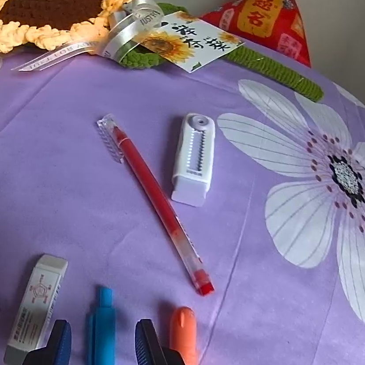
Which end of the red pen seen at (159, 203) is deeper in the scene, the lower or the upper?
Upper

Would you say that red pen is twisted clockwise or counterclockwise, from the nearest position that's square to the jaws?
Counterclockwise

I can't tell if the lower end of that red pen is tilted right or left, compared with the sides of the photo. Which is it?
Right

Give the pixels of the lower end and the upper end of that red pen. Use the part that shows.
(210, 293) and (103, 117)

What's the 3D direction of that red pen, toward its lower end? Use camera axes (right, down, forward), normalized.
[0.50, 0.75, -0.43]

